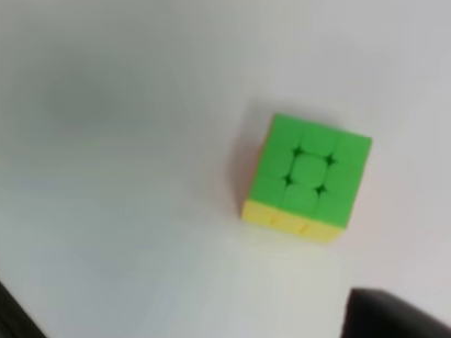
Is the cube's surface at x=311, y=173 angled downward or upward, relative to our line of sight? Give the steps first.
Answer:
Normal (right, down, forward): x=0.06, y=-0.30, z=-0.95
Result: Up
